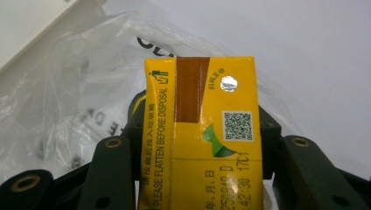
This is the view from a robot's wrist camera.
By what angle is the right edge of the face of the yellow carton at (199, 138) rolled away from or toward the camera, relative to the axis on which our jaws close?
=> 3 deg toward the camera
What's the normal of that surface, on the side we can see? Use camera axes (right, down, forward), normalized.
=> [-0.05, -0.24, -0.97]
